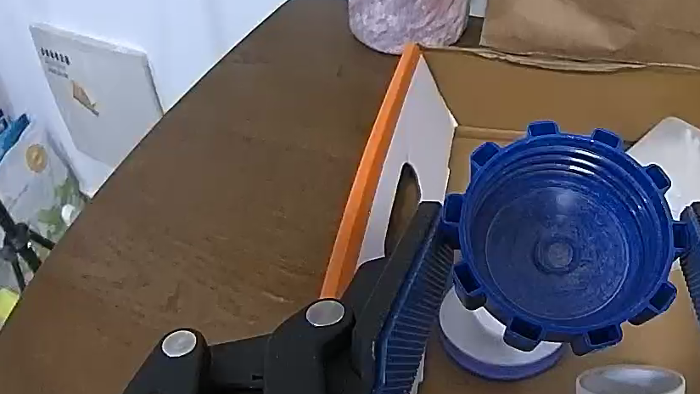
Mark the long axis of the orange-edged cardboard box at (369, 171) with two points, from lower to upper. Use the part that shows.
(331, 299) and (413, 45)
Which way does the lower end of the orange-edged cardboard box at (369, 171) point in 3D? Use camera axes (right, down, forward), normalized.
[-0.26, 0.73, -0.64]
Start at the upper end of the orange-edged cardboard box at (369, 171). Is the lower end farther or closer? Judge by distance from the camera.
Closer
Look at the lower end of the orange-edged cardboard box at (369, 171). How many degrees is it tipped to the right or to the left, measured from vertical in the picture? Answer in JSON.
{"direction": "left", "degrees": 18}
